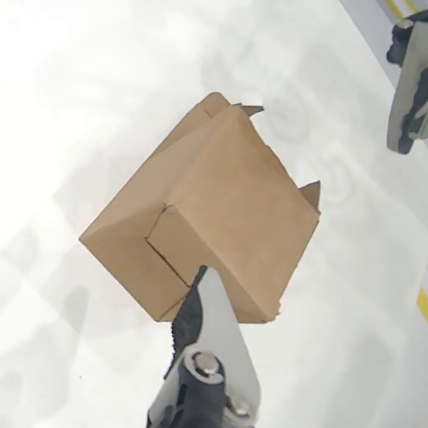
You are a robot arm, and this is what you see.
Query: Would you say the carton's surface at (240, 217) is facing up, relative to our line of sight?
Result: yes
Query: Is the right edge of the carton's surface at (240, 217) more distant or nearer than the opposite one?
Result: more distant
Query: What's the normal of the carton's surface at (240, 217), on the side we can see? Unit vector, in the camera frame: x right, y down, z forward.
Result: [0.74, -0.28, -0.61]
